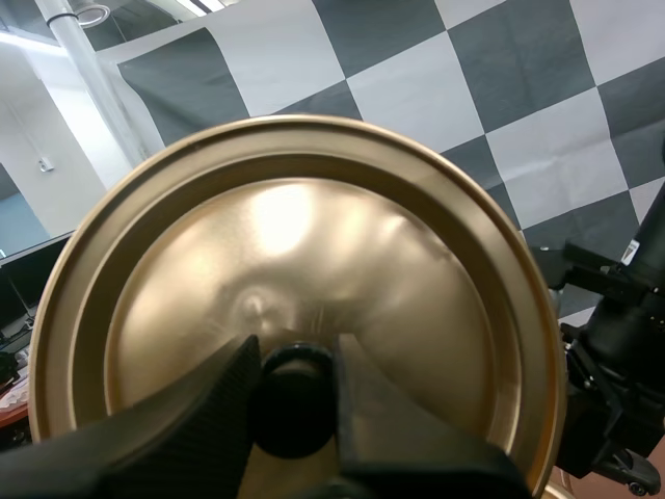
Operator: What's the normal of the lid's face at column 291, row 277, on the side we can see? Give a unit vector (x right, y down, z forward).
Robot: [-0.03, -0.02, -1.00]
